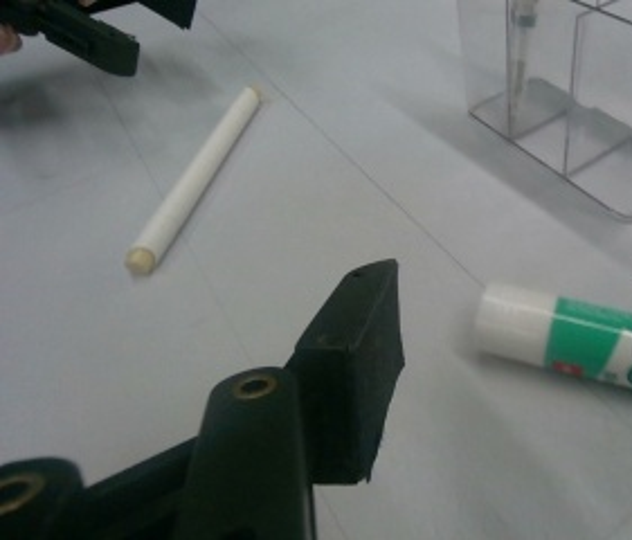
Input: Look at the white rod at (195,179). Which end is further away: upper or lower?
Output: The upper end.
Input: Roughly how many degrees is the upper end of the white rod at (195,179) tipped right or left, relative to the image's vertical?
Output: 34° right.
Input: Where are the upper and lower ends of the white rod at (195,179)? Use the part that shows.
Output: (255,90) and (133,273)
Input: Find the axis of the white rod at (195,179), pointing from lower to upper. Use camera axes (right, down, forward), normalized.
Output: [0.27, -0.77, 0.58]
